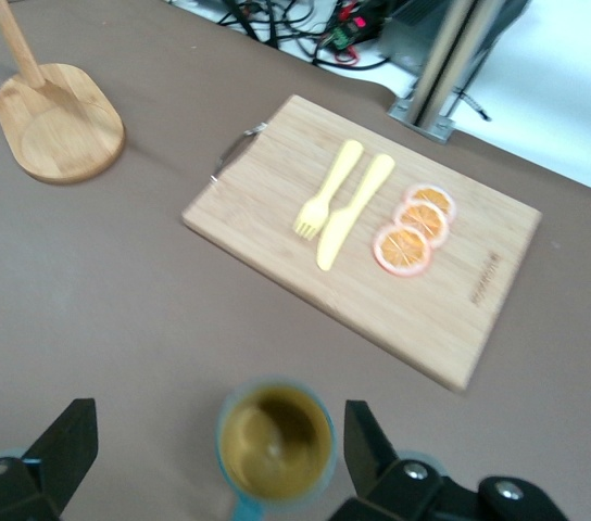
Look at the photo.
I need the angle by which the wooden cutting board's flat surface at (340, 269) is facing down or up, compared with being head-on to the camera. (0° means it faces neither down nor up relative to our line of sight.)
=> 27° up
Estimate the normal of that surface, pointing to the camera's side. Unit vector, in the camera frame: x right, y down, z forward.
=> (0.11, -0.46, -0.88)
